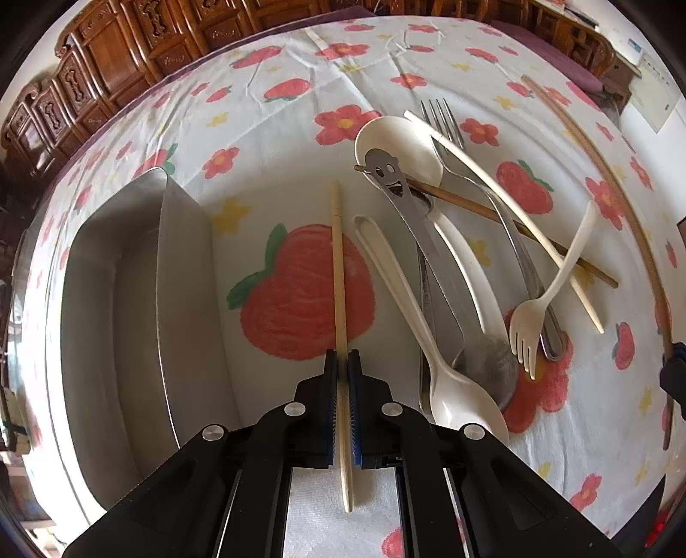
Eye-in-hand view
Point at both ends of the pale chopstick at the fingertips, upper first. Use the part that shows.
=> (x=335, y=180) and (x=347, y=512)
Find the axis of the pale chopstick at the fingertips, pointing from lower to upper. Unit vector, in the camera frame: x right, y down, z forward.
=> (-0.04, -0.94, 0.33)
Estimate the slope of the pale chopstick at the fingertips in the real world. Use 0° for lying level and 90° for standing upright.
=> 0 deg.
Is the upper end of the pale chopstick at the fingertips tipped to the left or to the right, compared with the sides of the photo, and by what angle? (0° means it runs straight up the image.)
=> To the left by 2 deg.
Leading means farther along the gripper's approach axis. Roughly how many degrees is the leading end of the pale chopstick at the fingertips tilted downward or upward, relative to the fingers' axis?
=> Upward by 58 deg.
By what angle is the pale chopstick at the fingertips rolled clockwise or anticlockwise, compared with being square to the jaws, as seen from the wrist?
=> Anticlockwise by 3 deg.
